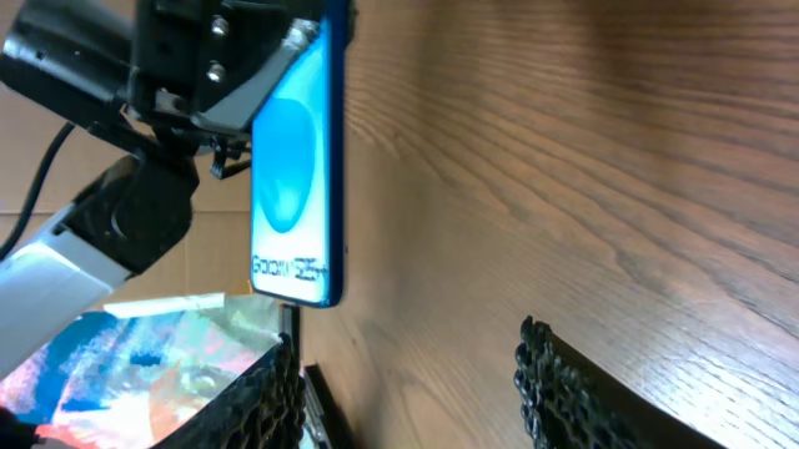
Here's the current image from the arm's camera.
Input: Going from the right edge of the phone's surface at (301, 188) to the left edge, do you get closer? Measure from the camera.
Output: no
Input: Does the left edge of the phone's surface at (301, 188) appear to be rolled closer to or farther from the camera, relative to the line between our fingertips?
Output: farther
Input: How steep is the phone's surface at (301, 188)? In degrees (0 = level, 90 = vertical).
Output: 12 degrees
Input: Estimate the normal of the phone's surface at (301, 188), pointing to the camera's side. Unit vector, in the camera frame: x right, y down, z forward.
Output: [-0.74, 0.01, -0.67]
